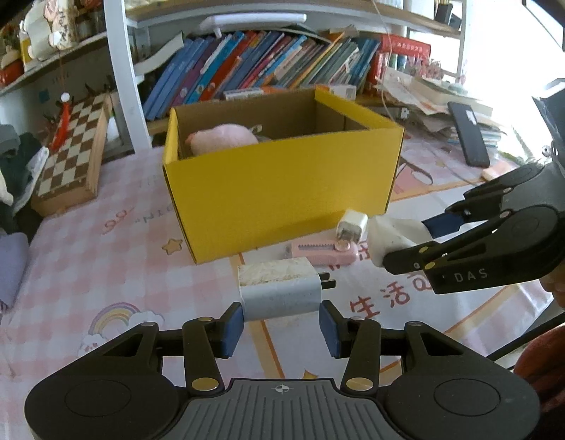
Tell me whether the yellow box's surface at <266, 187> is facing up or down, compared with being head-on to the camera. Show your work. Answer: Normal (right, down, forward): x=0.34, y=0.60, z=-0.72
Result: down
